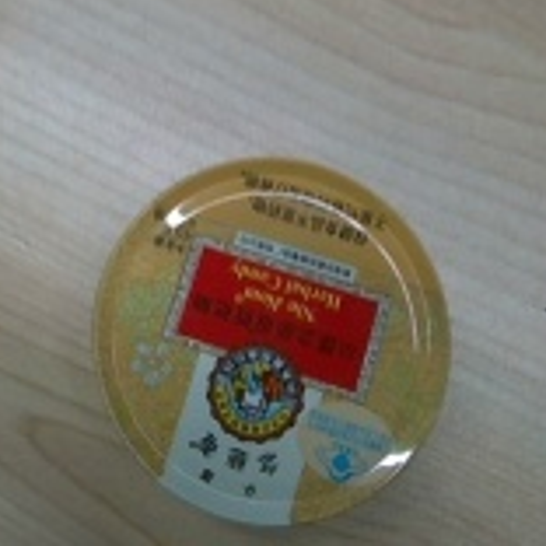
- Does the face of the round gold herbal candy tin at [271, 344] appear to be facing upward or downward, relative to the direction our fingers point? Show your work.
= Normal (right, down, forward): [0.09, -0.05, -1.00]
Fingers: [-0.09, -0.48, 0.87]
Result: Up.
